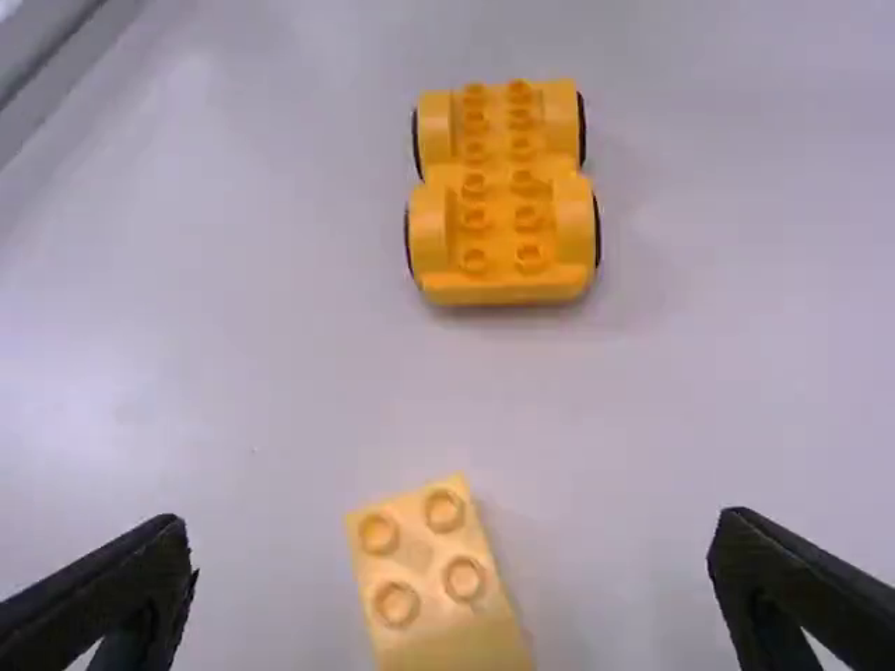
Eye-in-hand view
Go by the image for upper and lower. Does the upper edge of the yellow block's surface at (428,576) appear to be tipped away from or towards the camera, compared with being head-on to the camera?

Away from the camera.

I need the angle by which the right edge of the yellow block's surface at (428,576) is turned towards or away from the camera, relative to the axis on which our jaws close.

2° towards the camera.

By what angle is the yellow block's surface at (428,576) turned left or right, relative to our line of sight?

5° left.

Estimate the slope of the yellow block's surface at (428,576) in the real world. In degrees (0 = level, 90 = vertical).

6°.

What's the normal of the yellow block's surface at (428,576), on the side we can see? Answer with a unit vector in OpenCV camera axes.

x=-0.05, y=-0.55, z=-0.83

